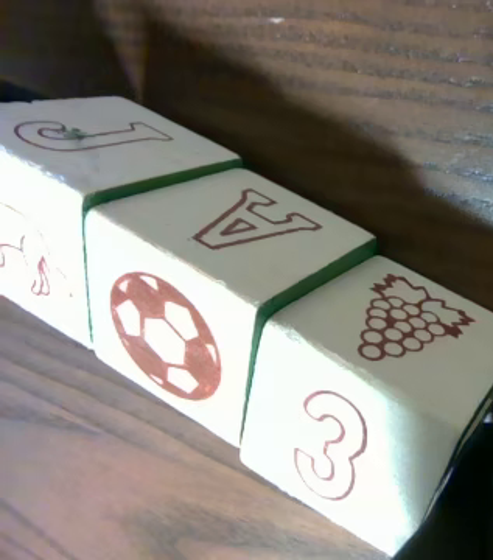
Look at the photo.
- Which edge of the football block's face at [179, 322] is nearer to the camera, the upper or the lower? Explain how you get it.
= Normal (right, down, forward): x=-0.71, y=0.33, z=-0.62
Result: the upper edge
